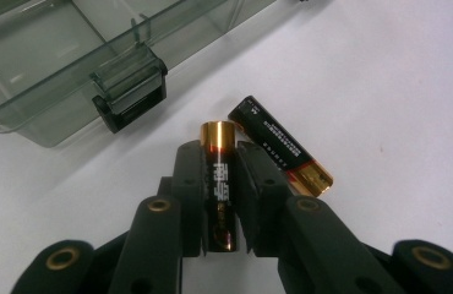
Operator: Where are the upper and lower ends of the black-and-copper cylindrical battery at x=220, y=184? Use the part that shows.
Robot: x=217, y=121 and x=223, y=251
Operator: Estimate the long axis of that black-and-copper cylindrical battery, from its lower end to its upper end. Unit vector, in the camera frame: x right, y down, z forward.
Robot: x=-0.05, y=-0.99, z=0.15
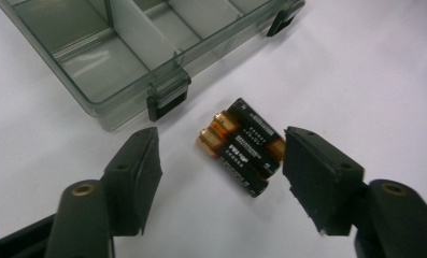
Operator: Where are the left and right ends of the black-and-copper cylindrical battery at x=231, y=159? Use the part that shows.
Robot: x=202, y=131 and x=263, y=190
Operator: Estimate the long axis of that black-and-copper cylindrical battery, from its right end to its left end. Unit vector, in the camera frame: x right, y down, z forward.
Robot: x=-0.72, y=-0.69, z=0.06
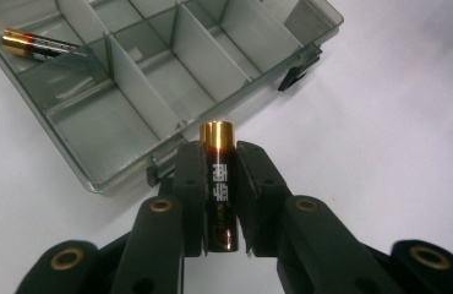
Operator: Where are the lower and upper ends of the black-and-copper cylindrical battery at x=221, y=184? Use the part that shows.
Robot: x=221, y=251 and x=220, y=121
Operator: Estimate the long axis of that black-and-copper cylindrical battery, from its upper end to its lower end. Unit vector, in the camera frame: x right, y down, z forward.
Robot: x=0.01, y=0.97, z=-0.24
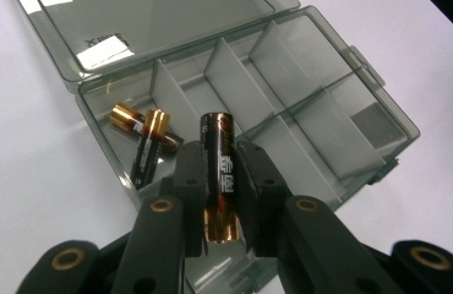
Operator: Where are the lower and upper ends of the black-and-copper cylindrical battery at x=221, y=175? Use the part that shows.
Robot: x=223, y=241 and x=218, y=112
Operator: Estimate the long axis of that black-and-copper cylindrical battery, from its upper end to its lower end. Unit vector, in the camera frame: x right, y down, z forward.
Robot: x=0.04, y=0.93, z=-0.36
